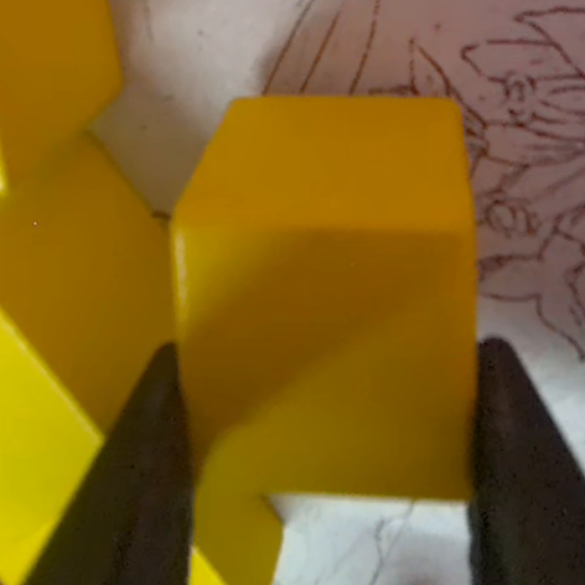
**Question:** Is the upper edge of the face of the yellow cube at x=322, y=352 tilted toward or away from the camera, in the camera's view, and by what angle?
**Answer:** toward the camera by 36°

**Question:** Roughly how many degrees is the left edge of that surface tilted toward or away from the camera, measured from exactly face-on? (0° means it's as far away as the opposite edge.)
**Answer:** away from the camera by 6°

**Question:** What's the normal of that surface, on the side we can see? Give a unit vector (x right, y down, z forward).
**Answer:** (-0.11, 0.55, -0.83)

